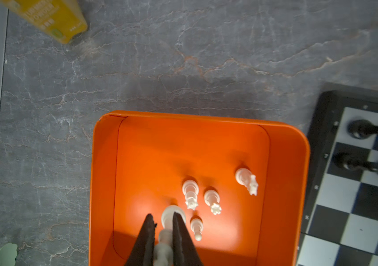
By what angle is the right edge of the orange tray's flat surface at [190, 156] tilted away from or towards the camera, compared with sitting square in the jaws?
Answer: 9° towards
